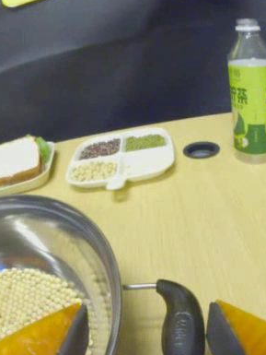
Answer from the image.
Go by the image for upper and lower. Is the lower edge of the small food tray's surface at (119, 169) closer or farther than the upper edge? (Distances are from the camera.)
closer

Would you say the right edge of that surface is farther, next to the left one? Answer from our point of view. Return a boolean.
false

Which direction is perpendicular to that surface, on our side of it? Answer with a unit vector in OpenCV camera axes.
(-0.23, -0.83, -0.52)

